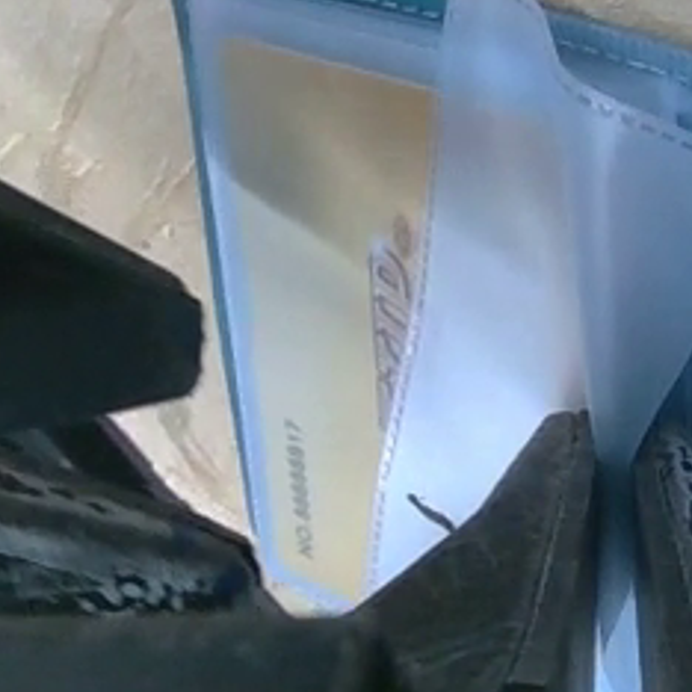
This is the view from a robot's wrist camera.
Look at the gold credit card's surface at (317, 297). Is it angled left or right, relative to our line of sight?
Left
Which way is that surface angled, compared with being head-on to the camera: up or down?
Down
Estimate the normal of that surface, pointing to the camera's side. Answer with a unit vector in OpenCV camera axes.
x=-0.67, y=0.43, z=-0.60
